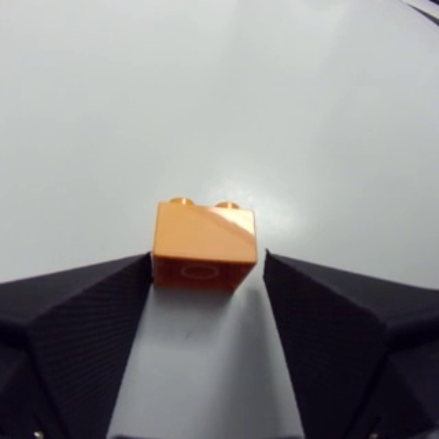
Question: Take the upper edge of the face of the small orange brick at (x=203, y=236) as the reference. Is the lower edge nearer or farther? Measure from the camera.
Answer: Nearer.

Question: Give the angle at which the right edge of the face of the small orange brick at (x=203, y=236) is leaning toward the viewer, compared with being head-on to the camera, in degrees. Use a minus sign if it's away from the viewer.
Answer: -7

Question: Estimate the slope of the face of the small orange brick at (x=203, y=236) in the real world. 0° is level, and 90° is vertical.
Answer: 5 degrees.

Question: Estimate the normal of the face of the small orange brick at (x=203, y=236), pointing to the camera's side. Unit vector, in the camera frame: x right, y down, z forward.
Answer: x=0.16, y=-0.43, z=-0.89

